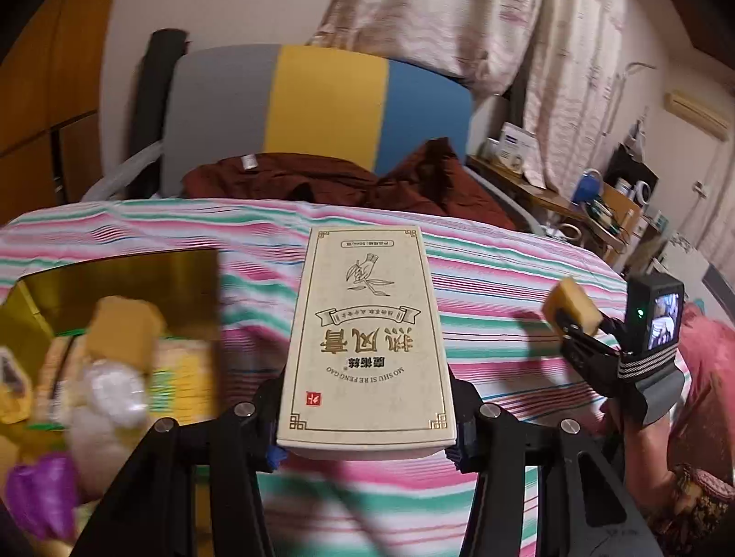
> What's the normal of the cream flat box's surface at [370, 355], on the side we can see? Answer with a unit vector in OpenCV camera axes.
(-0.02, -0.67, -0.74)
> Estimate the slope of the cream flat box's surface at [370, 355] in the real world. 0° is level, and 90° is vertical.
17 degrees
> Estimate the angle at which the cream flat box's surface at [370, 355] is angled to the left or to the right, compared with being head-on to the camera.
0 degrees
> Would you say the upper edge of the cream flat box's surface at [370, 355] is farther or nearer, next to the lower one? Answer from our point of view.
Farther
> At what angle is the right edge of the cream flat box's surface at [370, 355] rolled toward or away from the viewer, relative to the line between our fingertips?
Toward by 2 degrees
